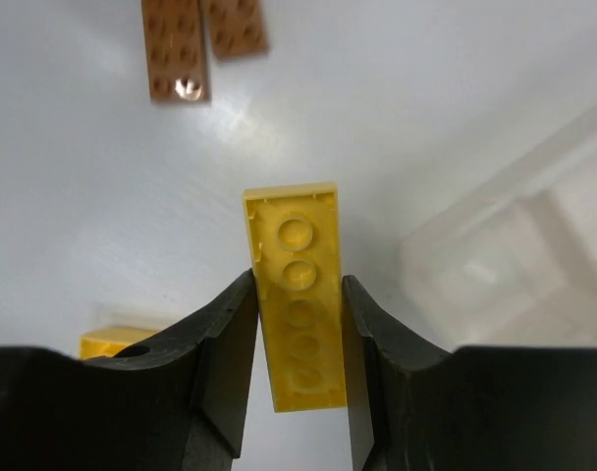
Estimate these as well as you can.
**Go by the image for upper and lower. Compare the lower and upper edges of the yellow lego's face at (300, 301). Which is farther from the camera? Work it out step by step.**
Normal (right, down, forward): x=-0.01, y=0.27, z=-0.96
Result: Lower

